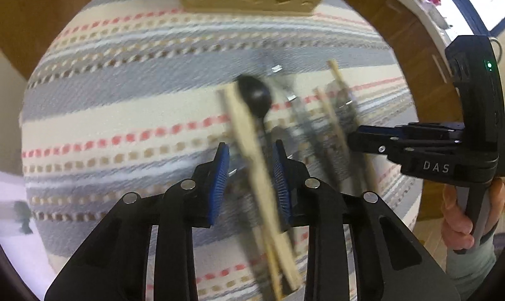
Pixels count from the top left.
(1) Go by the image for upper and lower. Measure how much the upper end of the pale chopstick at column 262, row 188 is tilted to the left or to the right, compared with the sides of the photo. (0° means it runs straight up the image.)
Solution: left by 17 deg
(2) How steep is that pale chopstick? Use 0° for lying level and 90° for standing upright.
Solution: 3 deg
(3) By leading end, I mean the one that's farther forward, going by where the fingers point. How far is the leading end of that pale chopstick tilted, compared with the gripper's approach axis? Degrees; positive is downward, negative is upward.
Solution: -55
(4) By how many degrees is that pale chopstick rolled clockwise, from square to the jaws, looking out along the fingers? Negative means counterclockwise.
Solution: -20
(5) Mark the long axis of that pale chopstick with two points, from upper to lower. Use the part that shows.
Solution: column 231, row 83 and column 296, row 289
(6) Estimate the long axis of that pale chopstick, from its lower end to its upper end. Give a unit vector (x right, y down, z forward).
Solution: (-0.28, -0.96, 0.08)
